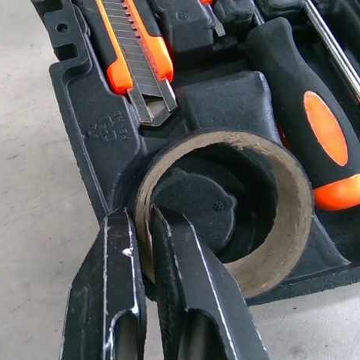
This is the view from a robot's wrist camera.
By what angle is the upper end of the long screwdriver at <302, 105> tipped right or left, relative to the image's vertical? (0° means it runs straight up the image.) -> 28° left
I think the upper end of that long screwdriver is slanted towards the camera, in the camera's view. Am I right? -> nope
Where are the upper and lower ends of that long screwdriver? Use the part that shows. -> <251, 8> and <354, 206>
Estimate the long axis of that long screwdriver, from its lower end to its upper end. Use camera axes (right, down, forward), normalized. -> x=-0.33, y=-0.92, z=0.22
